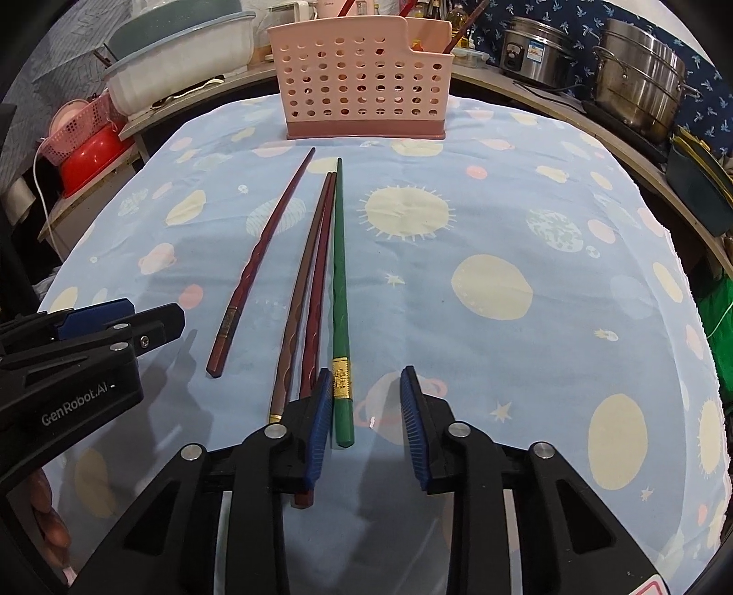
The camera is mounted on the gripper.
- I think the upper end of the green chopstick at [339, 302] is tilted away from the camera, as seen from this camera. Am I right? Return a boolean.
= true
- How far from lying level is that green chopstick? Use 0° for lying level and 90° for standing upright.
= 1°
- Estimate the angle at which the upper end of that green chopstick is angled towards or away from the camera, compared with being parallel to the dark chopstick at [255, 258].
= 2° away
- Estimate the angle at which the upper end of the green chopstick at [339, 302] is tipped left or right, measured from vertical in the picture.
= 1° left
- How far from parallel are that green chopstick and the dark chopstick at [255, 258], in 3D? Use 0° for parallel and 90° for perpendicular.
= 10°
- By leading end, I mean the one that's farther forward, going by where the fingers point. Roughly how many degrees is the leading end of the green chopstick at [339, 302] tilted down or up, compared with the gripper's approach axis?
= 40° up
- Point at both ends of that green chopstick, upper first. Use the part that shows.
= [339, 158] and [345, 447]
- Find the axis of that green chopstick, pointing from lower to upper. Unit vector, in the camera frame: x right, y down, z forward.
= (-0.07, -0.80, 0.60)
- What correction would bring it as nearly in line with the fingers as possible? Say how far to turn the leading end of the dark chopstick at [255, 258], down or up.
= turn it 41° down
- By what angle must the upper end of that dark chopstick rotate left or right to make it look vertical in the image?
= turn it 24° left
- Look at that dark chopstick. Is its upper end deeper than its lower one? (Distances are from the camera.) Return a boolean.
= true
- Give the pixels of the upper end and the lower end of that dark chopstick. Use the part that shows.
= [315, 147] and [211, 376]
